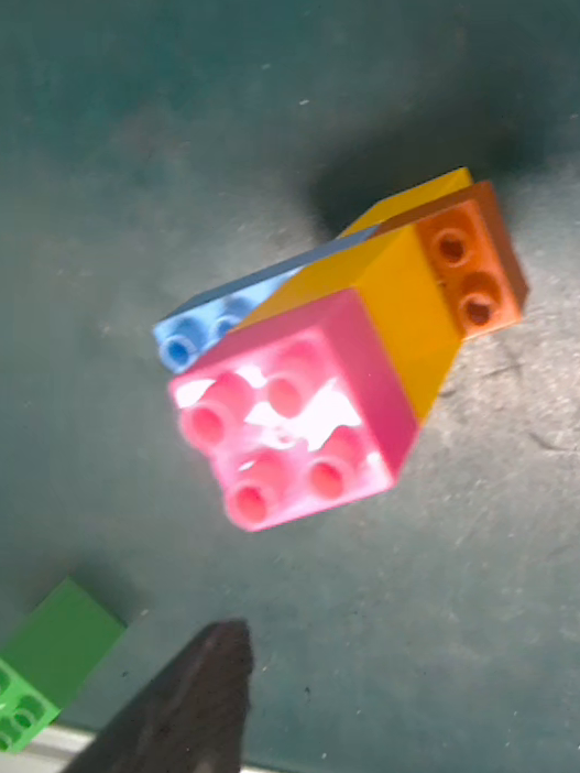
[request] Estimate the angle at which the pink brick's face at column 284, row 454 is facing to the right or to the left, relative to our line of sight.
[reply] 24 deg left
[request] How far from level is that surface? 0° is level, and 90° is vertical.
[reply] 9 deg
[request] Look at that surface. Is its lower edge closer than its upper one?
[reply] no
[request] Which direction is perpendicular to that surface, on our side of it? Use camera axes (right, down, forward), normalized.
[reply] [-0.38, 0.30, -0.88]
